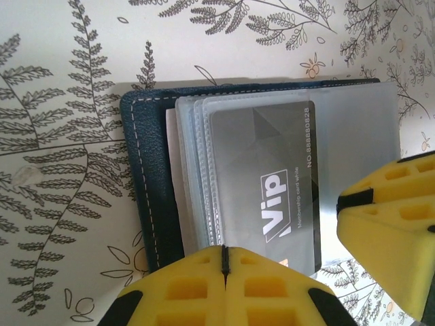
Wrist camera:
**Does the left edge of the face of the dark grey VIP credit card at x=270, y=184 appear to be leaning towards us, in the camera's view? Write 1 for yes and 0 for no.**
1

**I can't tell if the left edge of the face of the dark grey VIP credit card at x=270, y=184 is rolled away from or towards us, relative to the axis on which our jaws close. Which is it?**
Towards

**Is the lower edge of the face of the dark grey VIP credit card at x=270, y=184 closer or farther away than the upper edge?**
Farther away

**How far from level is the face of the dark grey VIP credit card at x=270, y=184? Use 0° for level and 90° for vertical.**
2°

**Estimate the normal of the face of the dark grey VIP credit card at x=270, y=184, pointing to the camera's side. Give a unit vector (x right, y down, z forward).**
(0.49, 0.10, -0.86)

